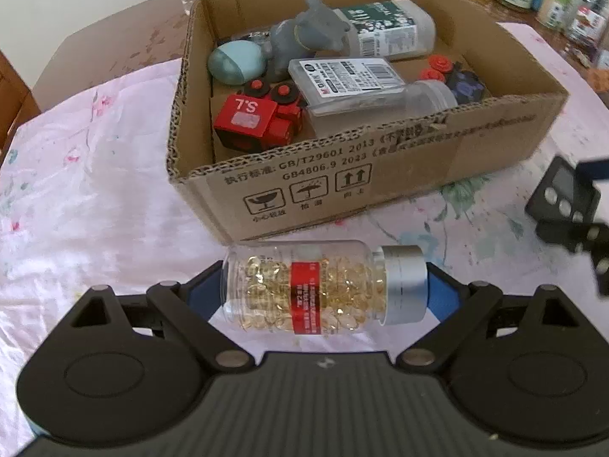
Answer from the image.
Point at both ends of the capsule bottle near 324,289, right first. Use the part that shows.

427,280 and 221,289

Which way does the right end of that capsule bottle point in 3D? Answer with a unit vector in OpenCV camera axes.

[1.00, -0.02, 0.04]

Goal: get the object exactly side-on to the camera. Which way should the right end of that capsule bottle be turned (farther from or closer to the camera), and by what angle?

turn it 6 deg closer to the camera

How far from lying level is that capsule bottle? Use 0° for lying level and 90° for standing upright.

5 deg

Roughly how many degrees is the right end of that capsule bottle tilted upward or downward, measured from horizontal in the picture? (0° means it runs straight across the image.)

2 deg up

